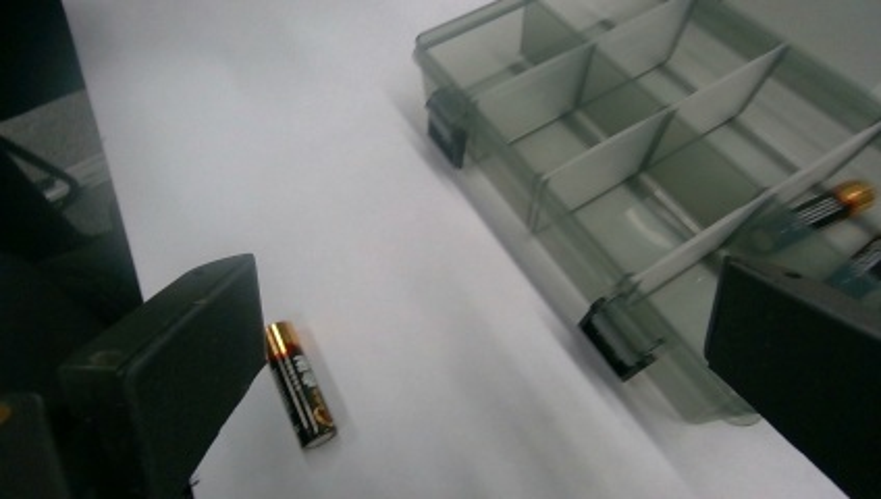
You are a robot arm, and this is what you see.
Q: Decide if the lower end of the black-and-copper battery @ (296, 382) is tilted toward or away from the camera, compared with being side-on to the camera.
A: toward the camera
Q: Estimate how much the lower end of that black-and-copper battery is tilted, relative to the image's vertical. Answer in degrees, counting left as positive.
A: -21
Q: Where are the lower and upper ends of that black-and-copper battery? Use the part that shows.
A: (320, 443) and (273, 323)
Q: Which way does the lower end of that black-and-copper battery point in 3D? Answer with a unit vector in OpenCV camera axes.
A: x=0.48, y=0.77, z=-0.41
